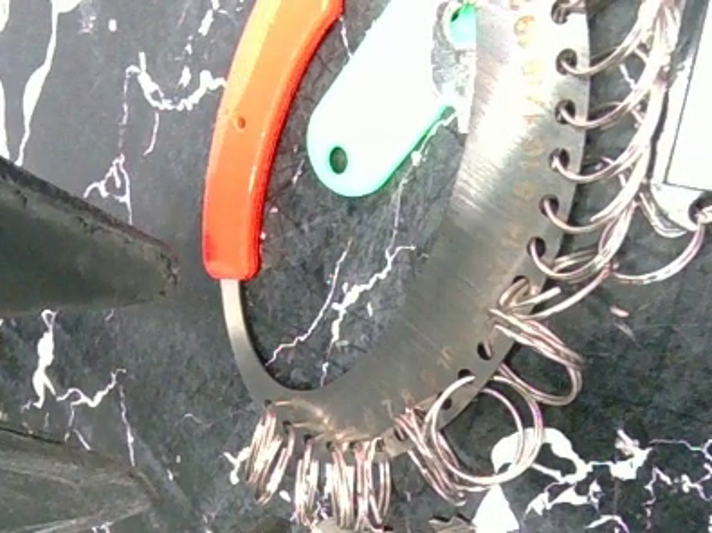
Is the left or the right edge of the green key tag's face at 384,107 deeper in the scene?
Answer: left
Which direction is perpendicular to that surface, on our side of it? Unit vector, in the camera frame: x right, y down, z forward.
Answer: [-0.56, 0.15, -0.82]
